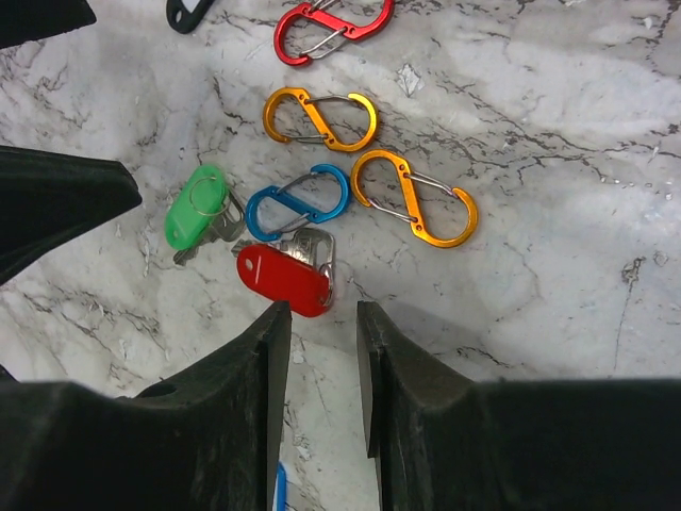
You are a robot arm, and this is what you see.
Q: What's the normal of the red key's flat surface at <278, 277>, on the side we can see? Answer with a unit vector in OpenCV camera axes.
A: [-0.48, 0.11, -0.87]
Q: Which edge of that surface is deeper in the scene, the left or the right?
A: Left.
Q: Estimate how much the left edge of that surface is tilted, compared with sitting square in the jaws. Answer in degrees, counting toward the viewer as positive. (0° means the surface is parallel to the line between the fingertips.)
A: -30
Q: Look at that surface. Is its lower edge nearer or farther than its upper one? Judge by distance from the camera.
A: Farther.
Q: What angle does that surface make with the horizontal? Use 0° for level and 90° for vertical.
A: 4 degrees.
